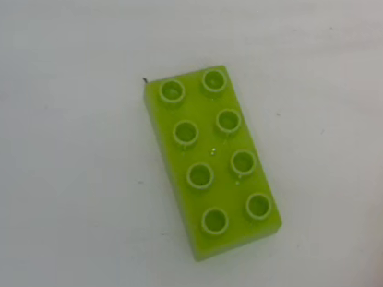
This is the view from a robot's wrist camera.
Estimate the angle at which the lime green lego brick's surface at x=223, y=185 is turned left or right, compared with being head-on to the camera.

Right by 8°

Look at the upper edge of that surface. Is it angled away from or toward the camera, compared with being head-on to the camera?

Away

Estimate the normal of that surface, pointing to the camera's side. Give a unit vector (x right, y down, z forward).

x=0.09, y=-0.39, z=-0.92

